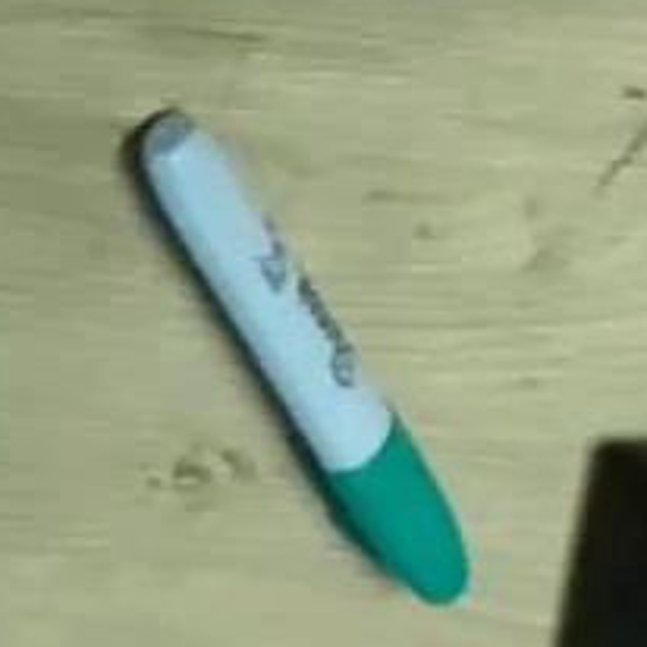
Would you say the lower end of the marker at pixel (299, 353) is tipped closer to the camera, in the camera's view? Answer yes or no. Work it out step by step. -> Ends: lower (457, 598); upper (149, 120)
Axis, upper to lower (right, down, forward): [0.39, 0.66, 0.64]
Result: no
